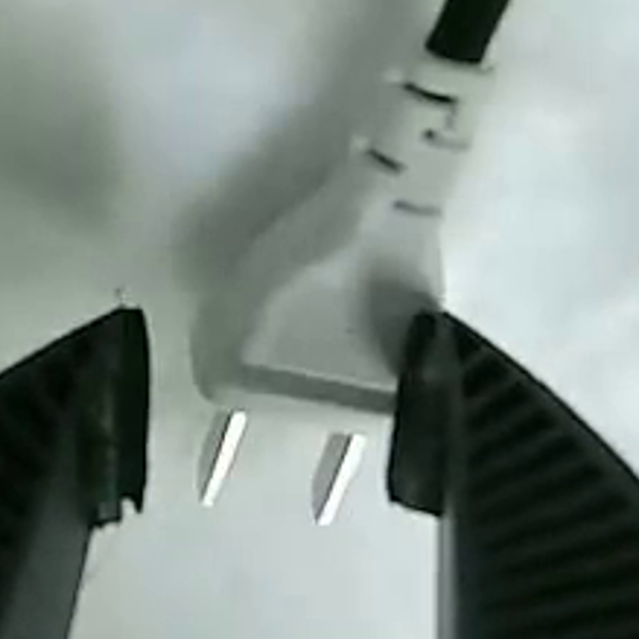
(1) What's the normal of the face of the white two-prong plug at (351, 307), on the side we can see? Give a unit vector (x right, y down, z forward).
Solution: x=0.14, y=0.44, z=-0.89
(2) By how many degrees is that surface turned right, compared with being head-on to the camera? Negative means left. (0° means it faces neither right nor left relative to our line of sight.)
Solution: 10
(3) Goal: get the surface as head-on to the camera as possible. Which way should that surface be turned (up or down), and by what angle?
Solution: Turn it up by 26°.
